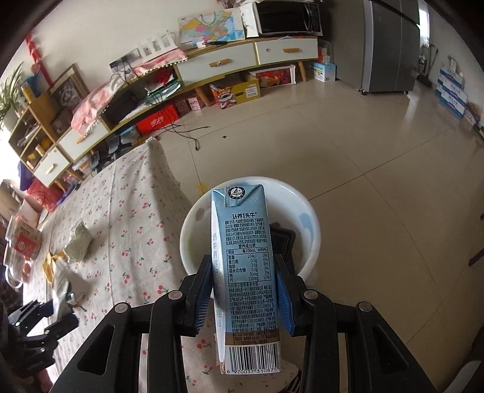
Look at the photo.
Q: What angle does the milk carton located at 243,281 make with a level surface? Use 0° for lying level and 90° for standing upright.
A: 4 degrees
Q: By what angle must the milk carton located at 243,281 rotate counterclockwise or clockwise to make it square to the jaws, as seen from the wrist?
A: turn it CW by 5 degrees
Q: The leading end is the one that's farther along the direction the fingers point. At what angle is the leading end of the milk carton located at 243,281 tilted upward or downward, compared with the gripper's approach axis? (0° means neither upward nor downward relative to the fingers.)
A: up by 48 degrees
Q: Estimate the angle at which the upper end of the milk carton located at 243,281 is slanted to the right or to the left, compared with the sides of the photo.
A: left by 4 degrees
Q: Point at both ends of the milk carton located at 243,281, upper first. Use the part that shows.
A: 237,183 and 249,376
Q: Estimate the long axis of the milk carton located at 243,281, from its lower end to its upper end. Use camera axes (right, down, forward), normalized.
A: [-0.06, -0.85, 0.53]
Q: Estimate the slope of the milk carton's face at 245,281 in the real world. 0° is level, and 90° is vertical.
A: 10 degrees
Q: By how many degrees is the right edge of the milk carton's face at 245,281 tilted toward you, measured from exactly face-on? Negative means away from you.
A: 0
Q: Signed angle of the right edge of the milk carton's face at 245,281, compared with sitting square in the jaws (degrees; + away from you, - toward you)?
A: -1
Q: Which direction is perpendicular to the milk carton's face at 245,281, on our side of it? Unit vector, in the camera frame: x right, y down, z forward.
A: [-0.02, -0.53, -0.85]
